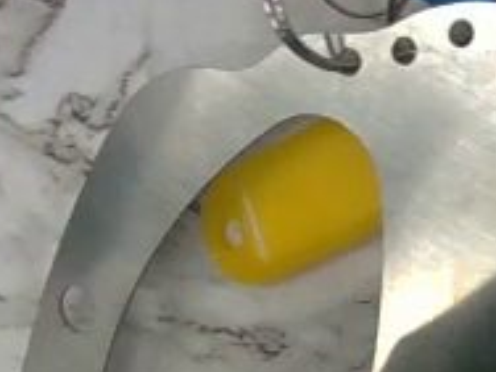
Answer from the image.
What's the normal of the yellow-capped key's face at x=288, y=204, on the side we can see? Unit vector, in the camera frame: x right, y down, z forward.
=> x=-0.61, y=0.15, z=-0.78
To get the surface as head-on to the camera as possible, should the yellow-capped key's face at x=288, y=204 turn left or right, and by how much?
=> turn it right by 36 degrees
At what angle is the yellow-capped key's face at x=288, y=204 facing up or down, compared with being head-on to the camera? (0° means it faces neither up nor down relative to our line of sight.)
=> down by 11 degrees
